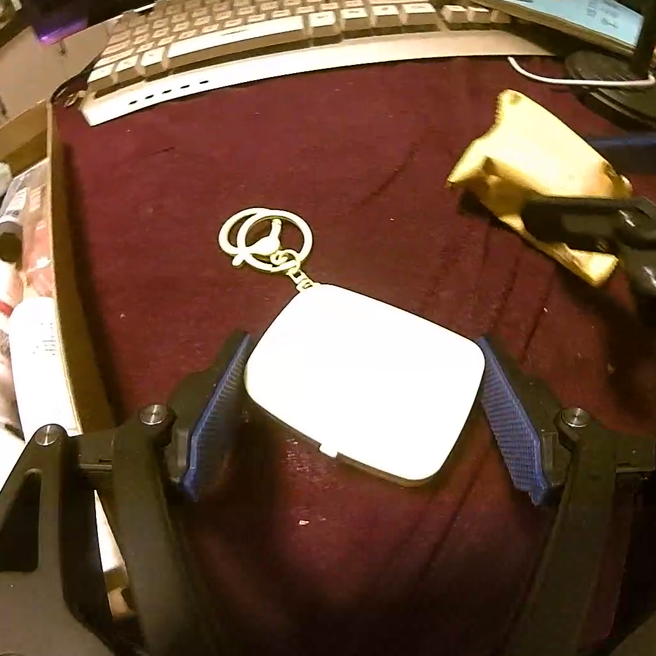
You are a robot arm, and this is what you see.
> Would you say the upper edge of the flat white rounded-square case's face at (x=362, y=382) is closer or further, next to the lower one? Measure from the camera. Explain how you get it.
Normal (right, down, forward): [-0.13, -0.44, -0.89]
Result: Further.
